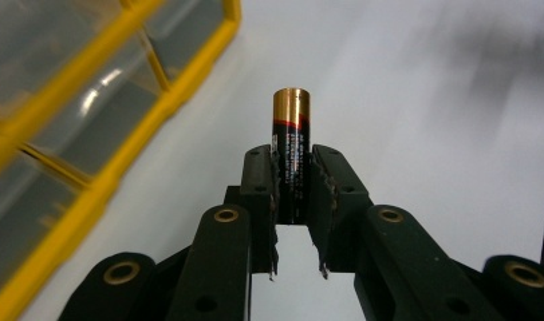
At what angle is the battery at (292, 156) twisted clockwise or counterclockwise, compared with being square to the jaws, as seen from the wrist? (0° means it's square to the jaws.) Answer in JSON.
{"direction": "counterclockwise", "degrees": 1}
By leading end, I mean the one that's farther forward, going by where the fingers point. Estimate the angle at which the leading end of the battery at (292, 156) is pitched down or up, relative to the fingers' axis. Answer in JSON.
{"direction": "up", "degrees": 71}
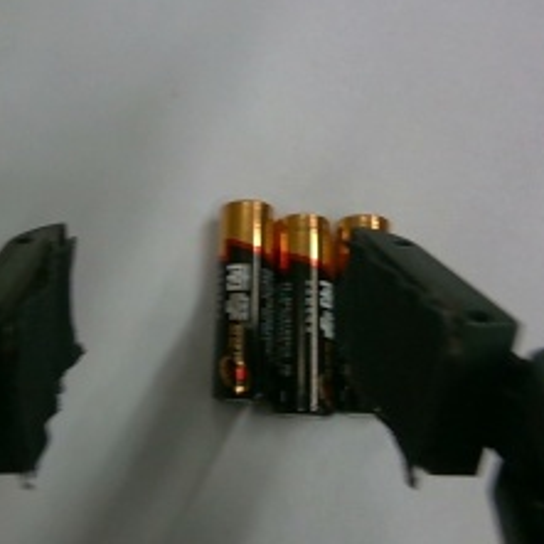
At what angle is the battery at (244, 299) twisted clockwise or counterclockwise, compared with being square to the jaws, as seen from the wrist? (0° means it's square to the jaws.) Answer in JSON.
{"direction": "clockwise", "degrees": 7}
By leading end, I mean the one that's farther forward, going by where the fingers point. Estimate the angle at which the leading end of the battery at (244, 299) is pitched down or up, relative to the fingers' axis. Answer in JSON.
{"direction": "up", "degrees": 55}
